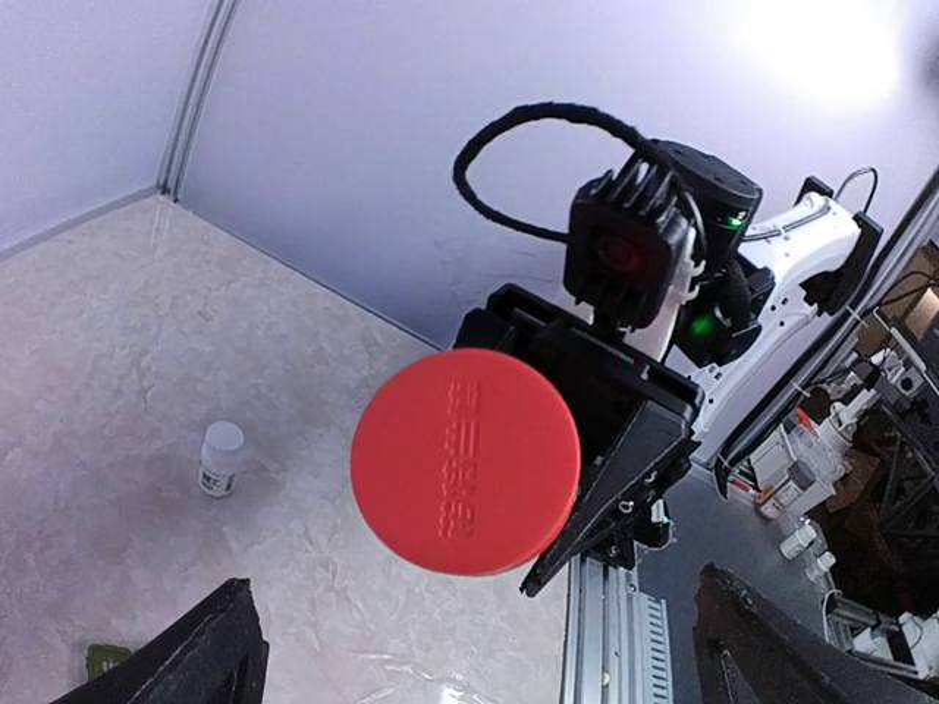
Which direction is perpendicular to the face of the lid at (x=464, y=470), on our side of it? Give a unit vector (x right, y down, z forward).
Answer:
x=-0.17, y=-0.33, z=-0.93
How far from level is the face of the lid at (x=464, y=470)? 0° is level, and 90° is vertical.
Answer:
51 degrees
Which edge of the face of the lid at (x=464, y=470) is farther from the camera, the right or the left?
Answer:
Left
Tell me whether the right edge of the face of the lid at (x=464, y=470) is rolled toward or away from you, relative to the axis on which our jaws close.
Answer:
Toward
